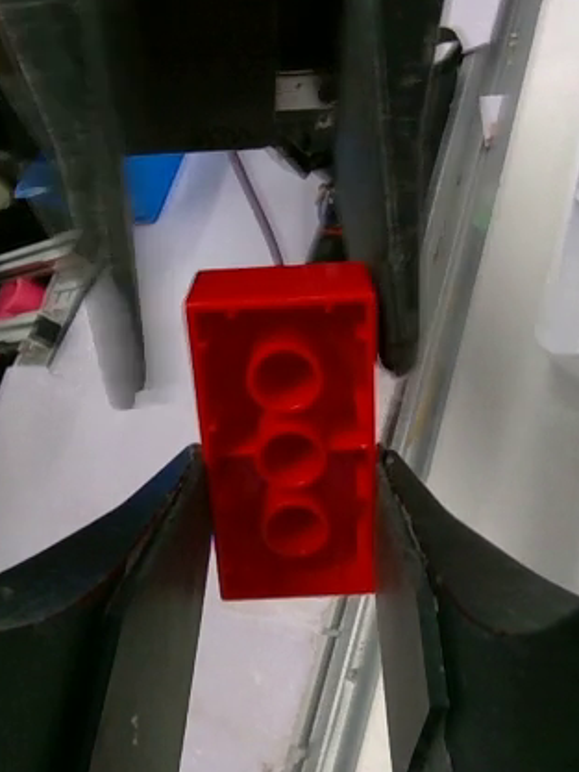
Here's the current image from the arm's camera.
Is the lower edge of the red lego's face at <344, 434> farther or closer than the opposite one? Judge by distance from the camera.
farther

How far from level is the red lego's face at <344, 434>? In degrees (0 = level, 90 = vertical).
66°

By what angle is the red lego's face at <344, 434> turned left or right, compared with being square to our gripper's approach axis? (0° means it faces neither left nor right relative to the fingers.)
right by 2°

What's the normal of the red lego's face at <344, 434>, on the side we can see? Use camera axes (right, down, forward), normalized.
[-0.03, 0.42, -0.91]

